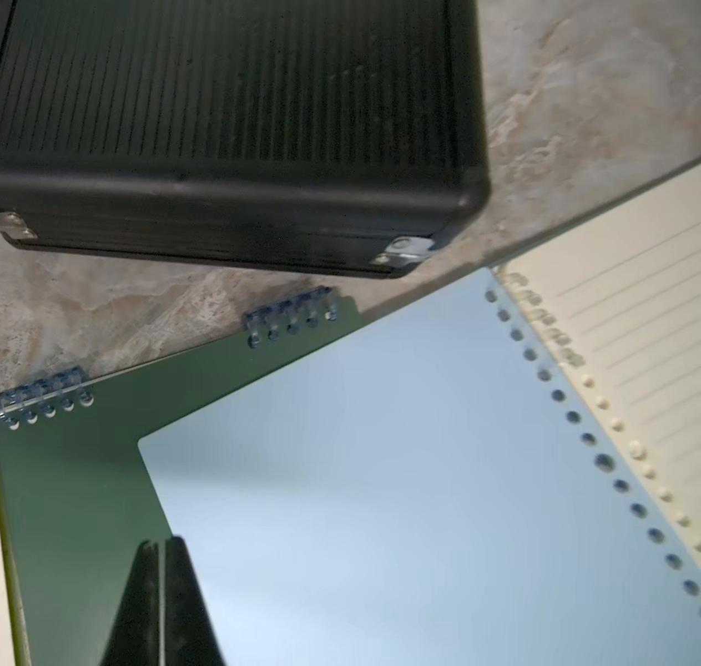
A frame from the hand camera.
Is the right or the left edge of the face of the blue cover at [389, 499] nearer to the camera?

left

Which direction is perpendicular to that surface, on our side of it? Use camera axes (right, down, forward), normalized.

(0.34, -0.25, -0.91)

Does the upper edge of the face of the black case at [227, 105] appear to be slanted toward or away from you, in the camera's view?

away

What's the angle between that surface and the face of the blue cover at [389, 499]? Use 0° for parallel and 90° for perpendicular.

1°

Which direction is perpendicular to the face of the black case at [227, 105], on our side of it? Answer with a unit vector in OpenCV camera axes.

(0.34, -0.24, -0.91)

